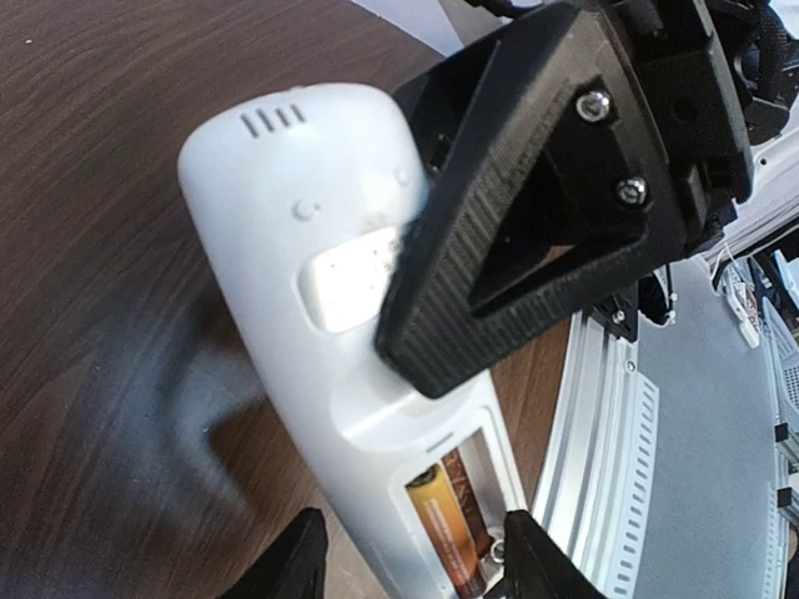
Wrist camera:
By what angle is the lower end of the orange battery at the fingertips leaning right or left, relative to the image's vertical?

23° right

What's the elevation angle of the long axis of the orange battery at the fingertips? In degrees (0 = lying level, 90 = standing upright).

26°

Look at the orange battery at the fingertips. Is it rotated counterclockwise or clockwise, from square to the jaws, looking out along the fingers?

counterclockwise

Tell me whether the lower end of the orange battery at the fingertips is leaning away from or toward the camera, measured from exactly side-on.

away

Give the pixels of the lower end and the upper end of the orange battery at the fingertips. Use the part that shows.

<476, 598> and <422, 470>

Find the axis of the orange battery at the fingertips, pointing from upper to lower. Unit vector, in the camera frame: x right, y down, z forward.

[0.32, 0.92, 0.21]

